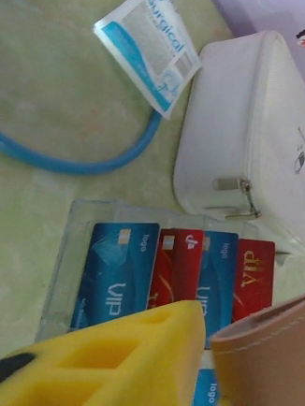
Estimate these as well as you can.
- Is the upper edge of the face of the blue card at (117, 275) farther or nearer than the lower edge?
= farther
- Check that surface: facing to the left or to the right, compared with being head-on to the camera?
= left
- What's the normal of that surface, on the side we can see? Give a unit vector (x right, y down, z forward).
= (-0.49, -0.31, -0.82)
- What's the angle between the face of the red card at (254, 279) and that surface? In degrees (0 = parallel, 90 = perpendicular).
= 29 degrees
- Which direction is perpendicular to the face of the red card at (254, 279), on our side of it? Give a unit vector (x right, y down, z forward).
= (-0.01, -0.29, -0.96)
